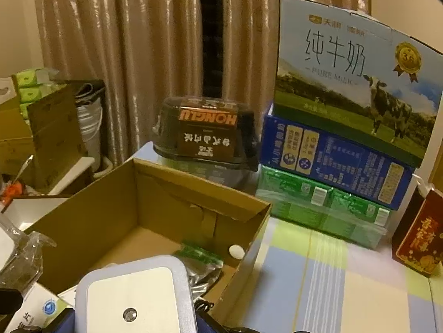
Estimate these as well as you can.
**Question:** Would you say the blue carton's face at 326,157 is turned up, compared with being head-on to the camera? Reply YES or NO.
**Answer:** NO

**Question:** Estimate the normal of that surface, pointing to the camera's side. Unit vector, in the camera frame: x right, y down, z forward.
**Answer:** [-0.27, 0.42, -0.87]

